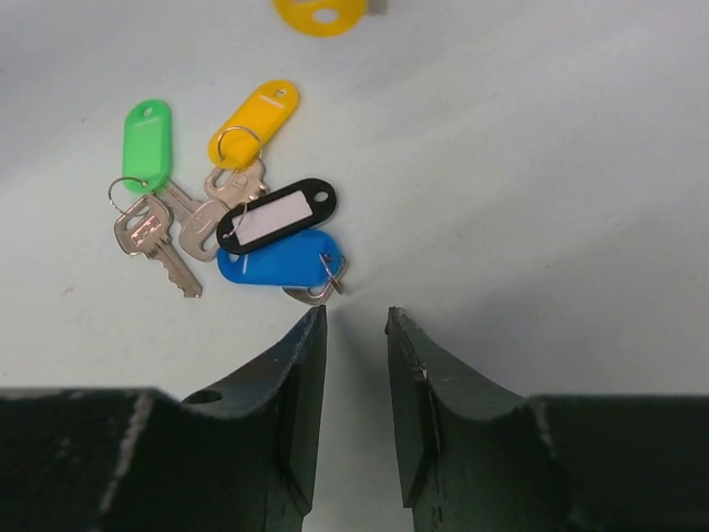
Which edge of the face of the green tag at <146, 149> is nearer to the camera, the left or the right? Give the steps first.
Normal (right, down, forward): (-0.19, -0.31, -0.93)
Result: right
